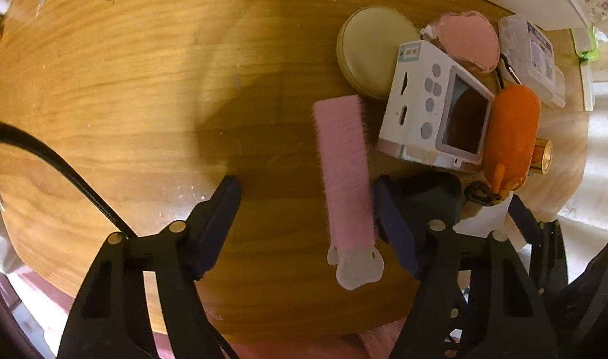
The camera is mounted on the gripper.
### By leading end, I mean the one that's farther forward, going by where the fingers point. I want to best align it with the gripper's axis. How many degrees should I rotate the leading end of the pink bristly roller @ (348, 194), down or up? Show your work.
Ends: upper (335, 98); lower (356, 289)
Axis, lower to upper (right, down, forward): [-0.13, -0.98, -0.14]
Fingers: [-0.01, -0.50, 0.87]
Result: Turn it down by 68°

